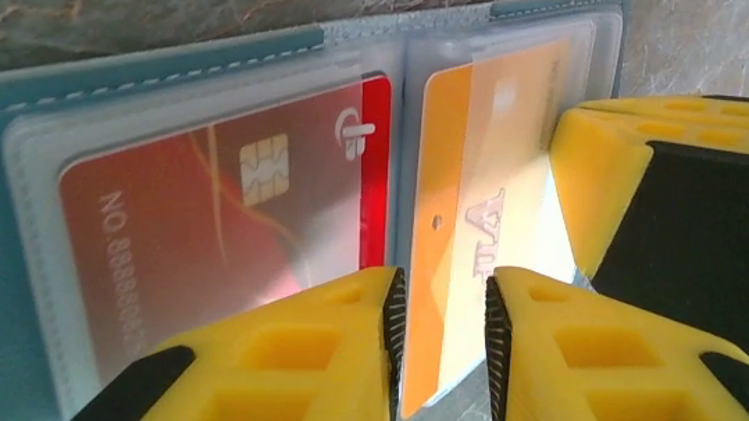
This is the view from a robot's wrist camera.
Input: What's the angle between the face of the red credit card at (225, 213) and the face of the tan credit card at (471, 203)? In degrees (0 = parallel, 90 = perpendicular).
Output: 3 deg
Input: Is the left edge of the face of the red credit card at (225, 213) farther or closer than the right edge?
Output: closer
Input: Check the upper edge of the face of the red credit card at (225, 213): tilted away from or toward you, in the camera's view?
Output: toward me
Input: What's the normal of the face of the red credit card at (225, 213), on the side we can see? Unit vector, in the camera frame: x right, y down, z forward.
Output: (0.60, 0.44, -0.67)
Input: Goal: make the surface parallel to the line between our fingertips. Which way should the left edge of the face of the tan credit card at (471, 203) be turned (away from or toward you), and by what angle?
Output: turn it 46 deg away from me
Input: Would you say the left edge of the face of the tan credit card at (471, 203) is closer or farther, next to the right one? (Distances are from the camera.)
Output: closer
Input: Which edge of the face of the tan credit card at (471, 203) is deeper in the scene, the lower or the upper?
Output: the lower edge
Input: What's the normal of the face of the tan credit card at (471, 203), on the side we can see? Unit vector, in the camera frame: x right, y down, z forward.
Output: (0.64, 0.42, -0.64)
